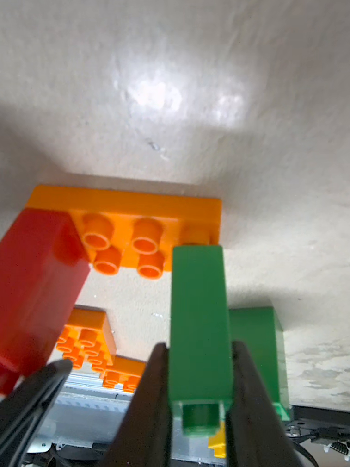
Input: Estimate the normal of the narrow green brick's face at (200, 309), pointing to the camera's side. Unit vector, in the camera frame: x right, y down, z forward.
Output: x=-0.03, y=-0.53, z=-0.85
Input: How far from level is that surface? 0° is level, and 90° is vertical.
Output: 87°
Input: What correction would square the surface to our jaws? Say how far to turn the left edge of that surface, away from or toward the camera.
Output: turn it away from the camera by 1°
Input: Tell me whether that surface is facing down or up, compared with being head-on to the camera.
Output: up
